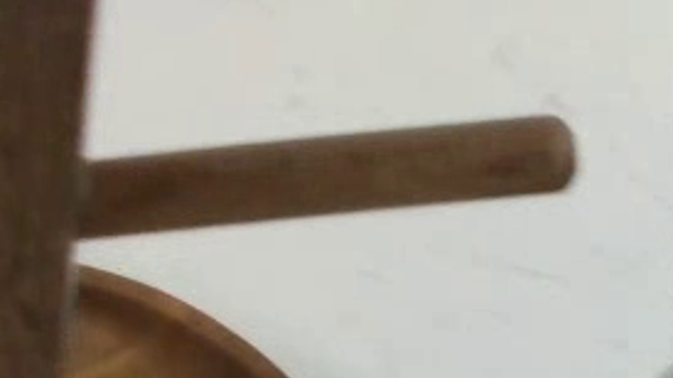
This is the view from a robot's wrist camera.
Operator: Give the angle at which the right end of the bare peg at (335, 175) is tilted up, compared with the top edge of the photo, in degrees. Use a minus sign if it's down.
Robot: 6
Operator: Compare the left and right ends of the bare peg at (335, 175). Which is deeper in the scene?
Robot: the left end
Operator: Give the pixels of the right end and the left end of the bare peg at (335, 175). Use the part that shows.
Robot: (576, 149) and (73, 204)
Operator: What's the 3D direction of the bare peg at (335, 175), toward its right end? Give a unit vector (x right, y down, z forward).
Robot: (0.97, -0.15, -0.21)
